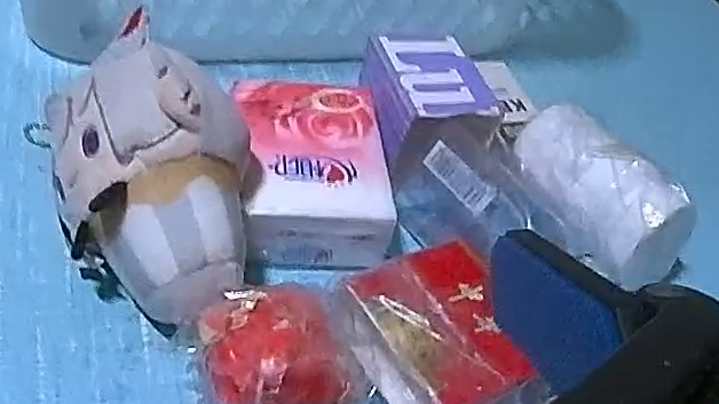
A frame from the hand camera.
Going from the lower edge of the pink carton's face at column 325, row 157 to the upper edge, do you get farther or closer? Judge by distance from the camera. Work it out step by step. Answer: Normal (right, down, forward): [0.20, -0.71, -0.67]
Result: farther
